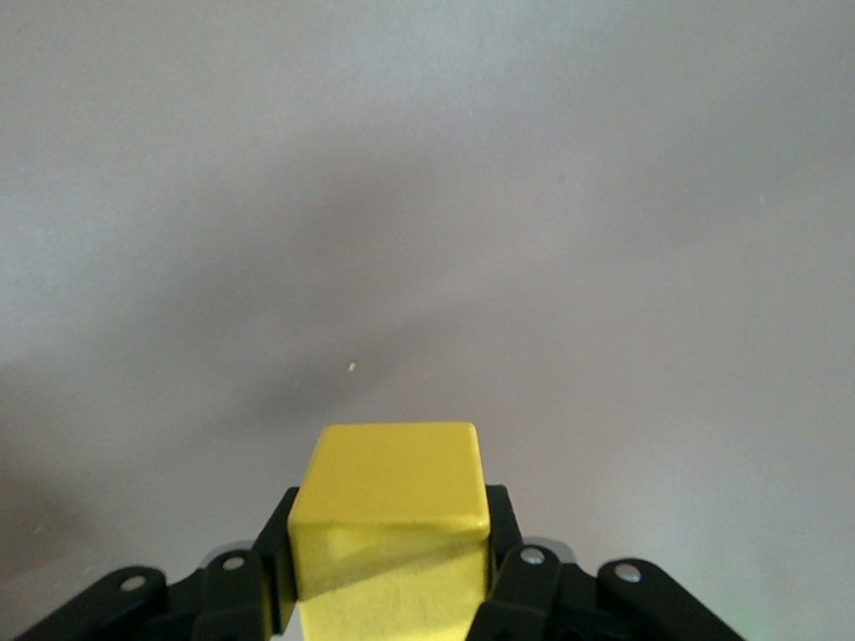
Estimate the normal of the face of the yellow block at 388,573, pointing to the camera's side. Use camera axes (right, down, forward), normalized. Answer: (-0.04, 0.23, -0.97)
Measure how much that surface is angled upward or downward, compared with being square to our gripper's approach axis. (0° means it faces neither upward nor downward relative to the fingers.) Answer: 7° down.
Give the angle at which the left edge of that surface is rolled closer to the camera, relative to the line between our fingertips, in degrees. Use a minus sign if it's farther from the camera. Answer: -3
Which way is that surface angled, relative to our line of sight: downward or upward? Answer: Down.
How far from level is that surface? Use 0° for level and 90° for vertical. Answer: 10°.
